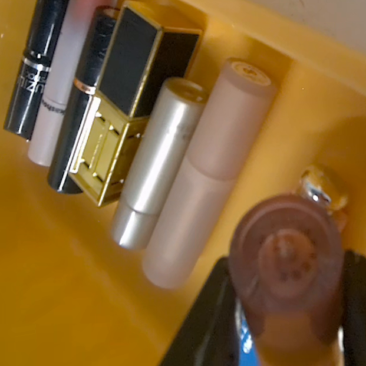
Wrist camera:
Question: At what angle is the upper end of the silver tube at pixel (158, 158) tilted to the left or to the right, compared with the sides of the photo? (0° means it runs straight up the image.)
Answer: To the right by 21 deg.

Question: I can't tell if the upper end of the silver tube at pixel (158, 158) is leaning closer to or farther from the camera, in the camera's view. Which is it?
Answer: Closer to the camera.

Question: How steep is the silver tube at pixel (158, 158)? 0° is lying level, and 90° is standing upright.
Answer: 0 deg.

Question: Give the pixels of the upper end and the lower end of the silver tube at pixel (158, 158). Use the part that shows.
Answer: (188, 80) and (123, 247)

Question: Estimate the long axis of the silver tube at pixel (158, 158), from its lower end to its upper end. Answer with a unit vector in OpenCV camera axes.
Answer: x=0.32, y=-0.77, z=-0.56

